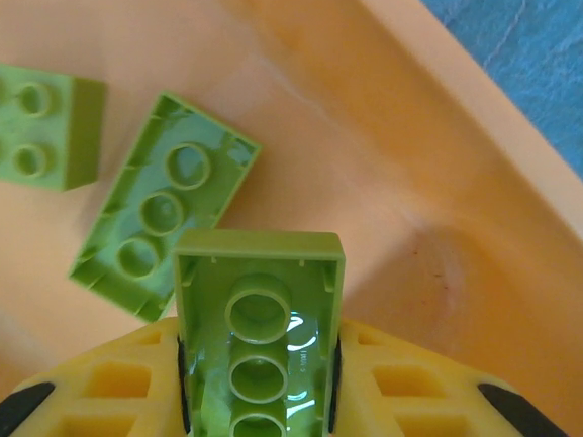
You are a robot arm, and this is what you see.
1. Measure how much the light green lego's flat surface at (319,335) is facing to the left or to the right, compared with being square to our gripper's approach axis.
To the left by 1 degree.
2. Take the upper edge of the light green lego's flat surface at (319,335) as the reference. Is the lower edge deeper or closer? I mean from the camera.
Deeper.
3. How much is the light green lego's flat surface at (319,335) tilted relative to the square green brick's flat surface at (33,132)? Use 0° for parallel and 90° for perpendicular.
2 degrees.
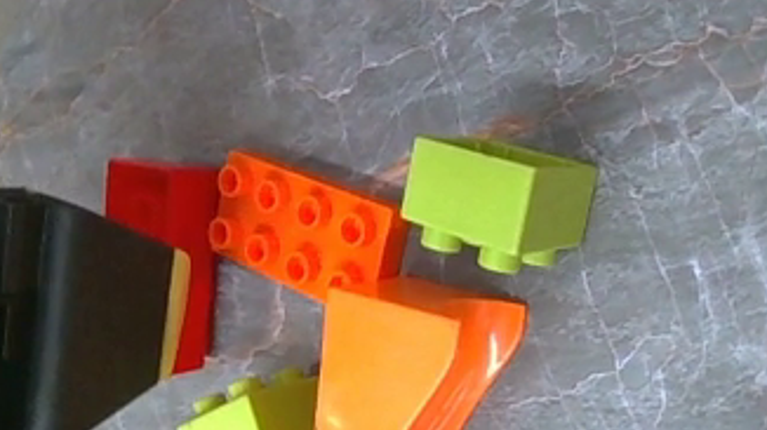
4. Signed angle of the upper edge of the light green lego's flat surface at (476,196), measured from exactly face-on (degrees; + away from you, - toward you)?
-3
